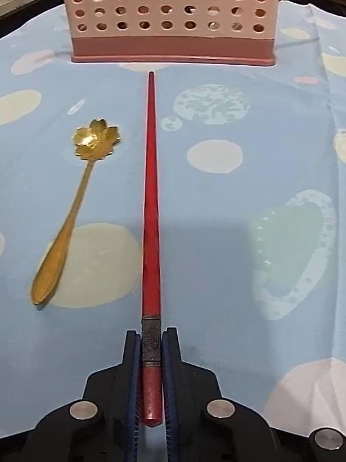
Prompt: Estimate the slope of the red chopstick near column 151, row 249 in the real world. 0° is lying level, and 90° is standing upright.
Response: 2 degrees

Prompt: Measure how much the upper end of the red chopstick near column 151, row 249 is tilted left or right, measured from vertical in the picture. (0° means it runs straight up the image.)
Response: 0 degrees

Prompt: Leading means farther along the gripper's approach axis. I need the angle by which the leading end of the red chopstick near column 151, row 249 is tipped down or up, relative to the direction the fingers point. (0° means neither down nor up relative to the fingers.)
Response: up by 39 degrees

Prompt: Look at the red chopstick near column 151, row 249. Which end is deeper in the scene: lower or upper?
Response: upper

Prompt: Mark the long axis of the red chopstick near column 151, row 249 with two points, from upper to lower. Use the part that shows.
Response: column 151, row 72 and column 151, row 426

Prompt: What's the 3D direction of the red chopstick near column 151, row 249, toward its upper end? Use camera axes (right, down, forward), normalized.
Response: [-0.04, -0.76, 0.65]

